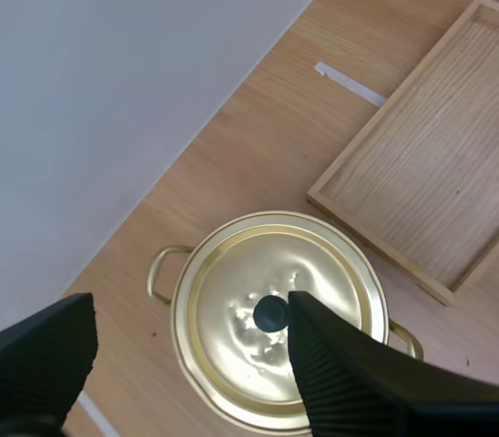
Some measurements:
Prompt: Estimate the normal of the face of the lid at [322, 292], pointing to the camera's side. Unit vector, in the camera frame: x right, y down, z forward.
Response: [-0.19, -0.22, -0.96]

